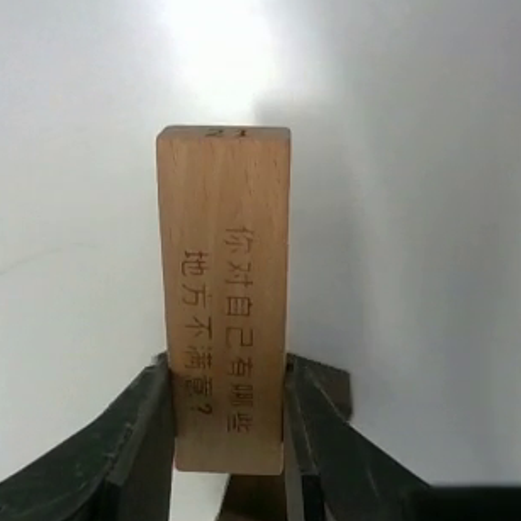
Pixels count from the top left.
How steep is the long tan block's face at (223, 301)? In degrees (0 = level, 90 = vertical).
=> 6°
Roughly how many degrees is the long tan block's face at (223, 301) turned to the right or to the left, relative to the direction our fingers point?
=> 3° left
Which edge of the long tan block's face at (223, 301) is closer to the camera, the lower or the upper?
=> Upper
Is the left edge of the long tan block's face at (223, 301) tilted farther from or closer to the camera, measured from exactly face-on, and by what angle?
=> 5° farther
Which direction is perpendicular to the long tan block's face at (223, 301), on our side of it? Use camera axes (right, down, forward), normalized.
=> (-0.04, 0.34, -0.94)
